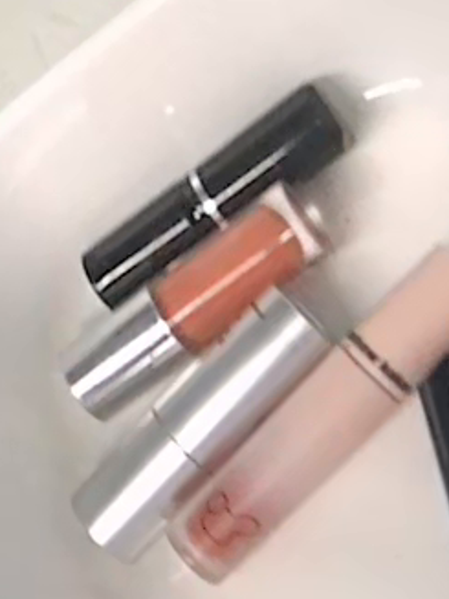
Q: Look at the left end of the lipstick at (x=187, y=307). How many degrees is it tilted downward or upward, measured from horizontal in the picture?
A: 38° downward
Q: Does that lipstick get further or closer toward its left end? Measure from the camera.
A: Further
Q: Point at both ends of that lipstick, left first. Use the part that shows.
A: (x=74, y=395) and (x=304, y=215)
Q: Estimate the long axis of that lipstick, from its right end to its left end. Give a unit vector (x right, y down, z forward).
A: x=-0.77, y=0.58, z=0.27
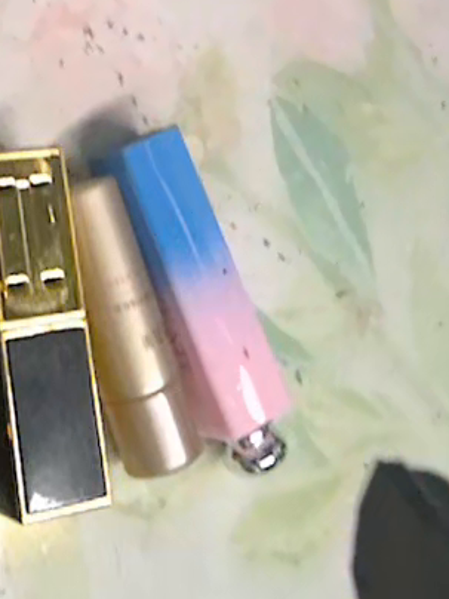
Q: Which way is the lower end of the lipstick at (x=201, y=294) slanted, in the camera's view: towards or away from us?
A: Away from us
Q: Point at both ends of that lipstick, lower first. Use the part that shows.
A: (x=262, y=472) and (x=147, y=136)
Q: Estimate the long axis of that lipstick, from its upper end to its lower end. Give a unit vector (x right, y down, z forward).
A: x=0.31, y=0.92, z=0.24
